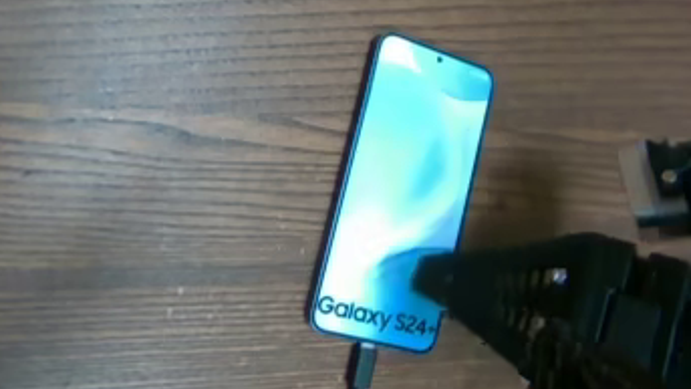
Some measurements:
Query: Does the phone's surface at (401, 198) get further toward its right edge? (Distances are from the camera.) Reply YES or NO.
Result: YES
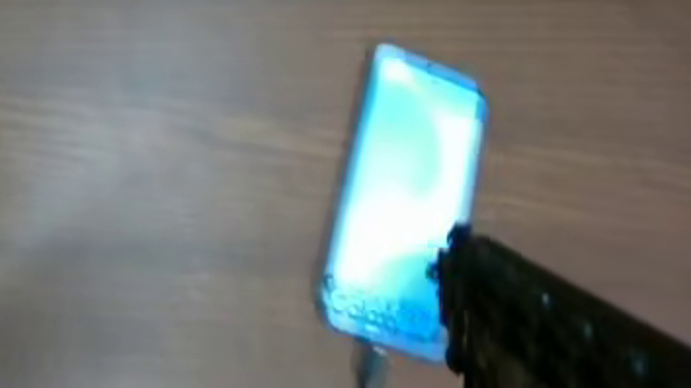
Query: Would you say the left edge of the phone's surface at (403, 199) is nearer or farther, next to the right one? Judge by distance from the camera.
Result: nearer
